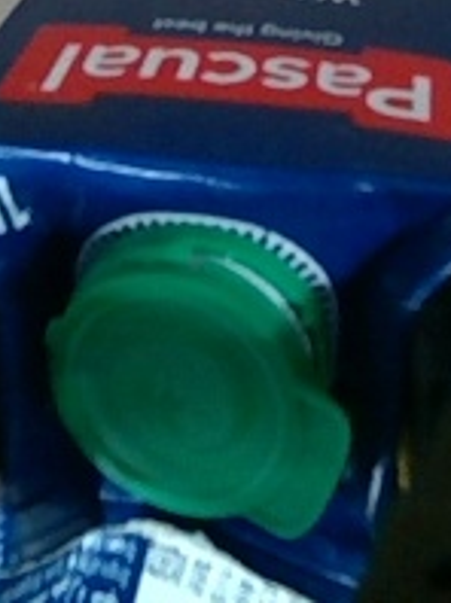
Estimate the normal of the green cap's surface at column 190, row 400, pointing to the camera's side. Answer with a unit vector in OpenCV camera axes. [-0.25, 0.53, -0.81]
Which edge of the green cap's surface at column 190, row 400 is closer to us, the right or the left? Right
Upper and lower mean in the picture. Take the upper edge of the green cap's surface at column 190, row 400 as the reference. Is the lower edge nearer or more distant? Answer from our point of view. More distant
